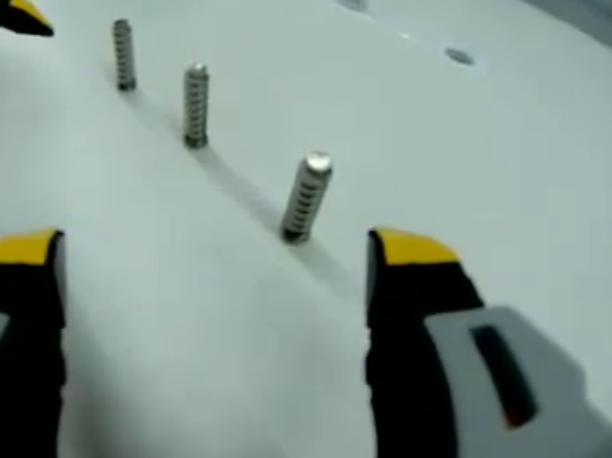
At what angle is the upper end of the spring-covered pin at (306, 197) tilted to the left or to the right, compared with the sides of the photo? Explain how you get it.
Ends: upper (321, 152); lower (290, 241)
Result: Right by 20°.
